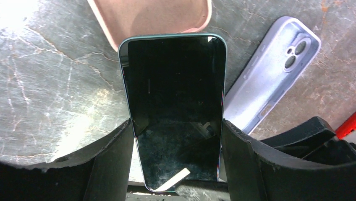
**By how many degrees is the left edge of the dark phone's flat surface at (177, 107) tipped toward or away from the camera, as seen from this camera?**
Away by 2 degrees

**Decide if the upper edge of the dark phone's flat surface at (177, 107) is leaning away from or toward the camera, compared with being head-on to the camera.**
Toward

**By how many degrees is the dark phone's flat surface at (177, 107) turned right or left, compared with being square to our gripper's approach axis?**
Left by 1 degree

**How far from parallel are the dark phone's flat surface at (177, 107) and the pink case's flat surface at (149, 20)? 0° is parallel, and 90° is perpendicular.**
25 degrees

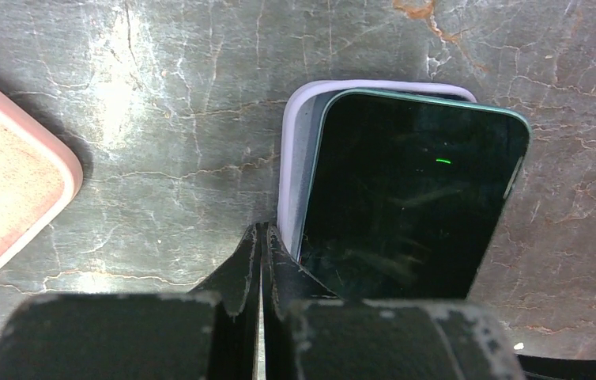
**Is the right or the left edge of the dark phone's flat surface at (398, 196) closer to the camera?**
Left

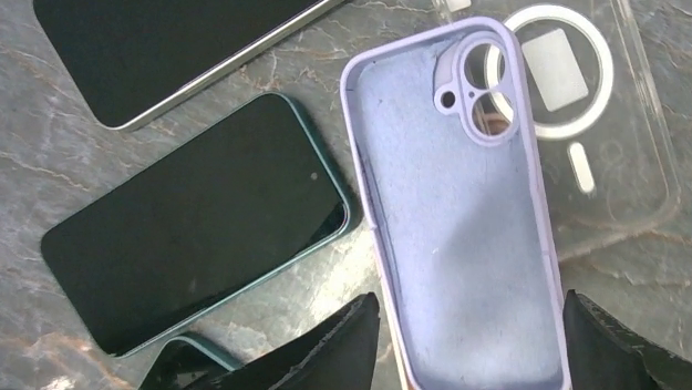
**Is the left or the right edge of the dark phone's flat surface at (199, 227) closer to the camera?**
Right

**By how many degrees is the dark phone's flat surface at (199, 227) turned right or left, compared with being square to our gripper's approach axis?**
Left by 7 degrees

